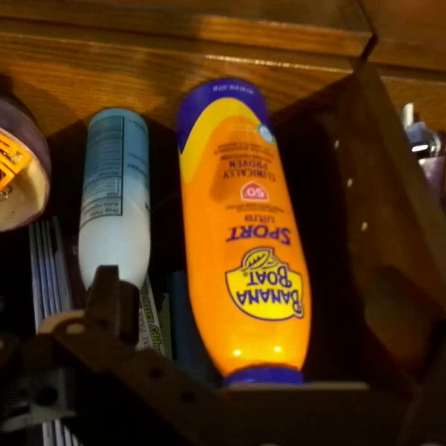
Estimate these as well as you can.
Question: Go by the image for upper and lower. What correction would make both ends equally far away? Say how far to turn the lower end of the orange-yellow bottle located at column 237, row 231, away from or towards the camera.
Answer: Turn it away from the camera by 36 degrees.

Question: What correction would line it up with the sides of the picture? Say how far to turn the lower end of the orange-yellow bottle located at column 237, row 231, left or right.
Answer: Turn it left by 6 degrees.

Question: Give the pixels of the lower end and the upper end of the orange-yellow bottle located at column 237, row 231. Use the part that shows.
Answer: column 254, row 386 and column 220, row 80

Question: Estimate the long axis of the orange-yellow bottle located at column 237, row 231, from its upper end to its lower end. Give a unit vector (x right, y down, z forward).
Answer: [0.08, 0.83, -0.55]

